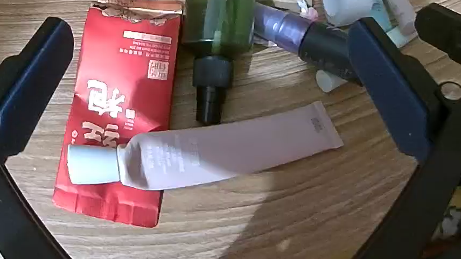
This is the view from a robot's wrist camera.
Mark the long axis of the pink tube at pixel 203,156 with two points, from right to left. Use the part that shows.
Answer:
335,120 and 67,167
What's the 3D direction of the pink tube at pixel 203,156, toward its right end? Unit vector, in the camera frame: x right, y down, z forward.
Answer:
x=0.92, y=-0.19, z=0.34
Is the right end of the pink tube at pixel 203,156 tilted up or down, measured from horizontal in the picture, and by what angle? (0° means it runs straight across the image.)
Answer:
10 degrees up
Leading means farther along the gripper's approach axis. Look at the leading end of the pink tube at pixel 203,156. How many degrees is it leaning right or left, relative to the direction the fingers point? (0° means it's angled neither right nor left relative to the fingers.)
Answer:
72 degrees right
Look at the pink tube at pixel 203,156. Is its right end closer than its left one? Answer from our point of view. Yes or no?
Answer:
no
